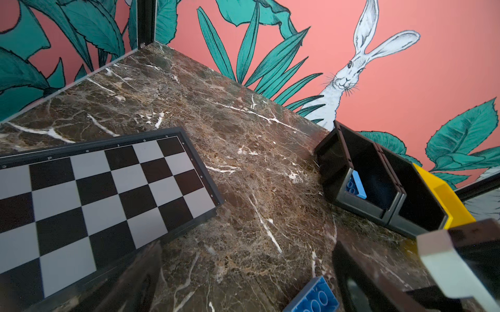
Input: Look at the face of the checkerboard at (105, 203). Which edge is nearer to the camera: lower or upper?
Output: Lower
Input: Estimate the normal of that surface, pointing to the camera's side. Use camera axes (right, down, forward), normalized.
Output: [0.42, -0.62, -0.67]
